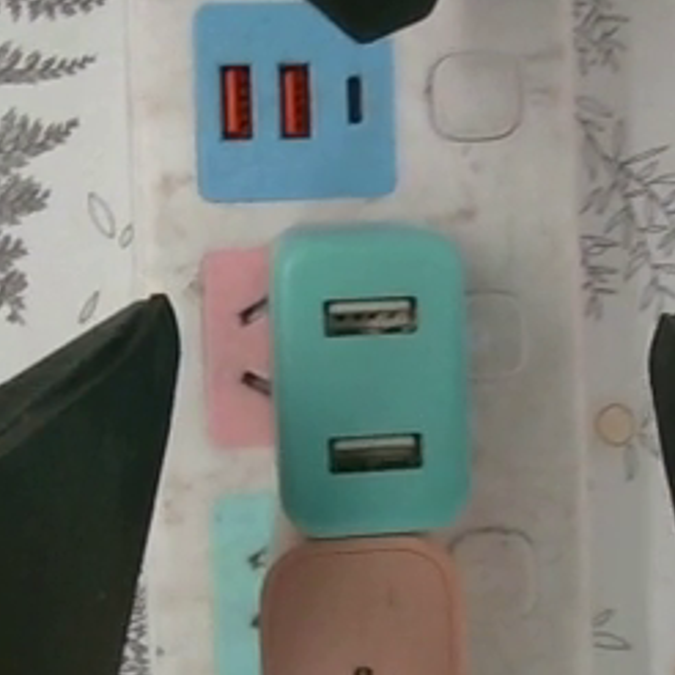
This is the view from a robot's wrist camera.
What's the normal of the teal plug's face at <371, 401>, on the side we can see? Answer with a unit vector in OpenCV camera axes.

(0.03, 0.05, -1.00)

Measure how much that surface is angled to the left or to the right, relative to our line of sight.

right by 4°

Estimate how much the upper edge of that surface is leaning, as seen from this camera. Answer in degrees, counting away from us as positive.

-6

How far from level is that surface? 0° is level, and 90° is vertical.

4°

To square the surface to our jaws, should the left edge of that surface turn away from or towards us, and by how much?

turn it away from us by 7°

